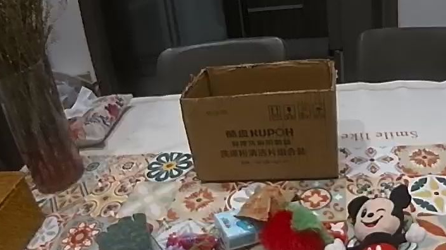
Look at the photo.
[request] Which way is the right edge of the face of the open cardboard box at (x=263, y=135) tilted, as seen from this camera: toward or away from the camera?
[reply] Toward
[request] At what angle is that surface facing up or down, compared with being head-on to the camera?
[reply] 30° down
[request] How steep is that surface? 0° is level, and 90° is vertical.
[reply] 90°
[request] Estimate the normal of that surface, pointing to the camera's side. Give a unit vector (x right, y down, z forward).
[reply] (-0.24, 0.48, -0.85)
